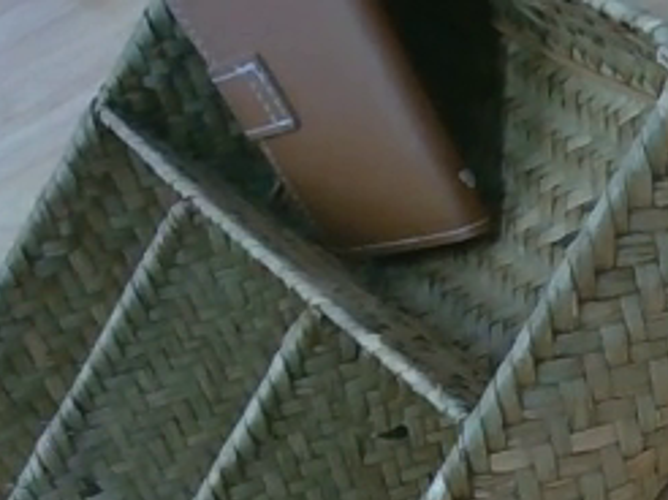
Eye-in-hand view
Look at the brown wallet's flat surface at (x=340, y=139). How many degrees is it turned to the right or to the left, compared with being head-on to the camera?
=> 44 deg to the left
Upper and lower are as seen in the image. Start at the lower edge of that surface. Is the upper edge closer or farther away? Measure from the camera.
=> Closer
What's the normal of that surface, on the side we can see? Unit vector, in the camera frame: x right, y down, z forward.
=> (-0.66, 0.40, -0.64)
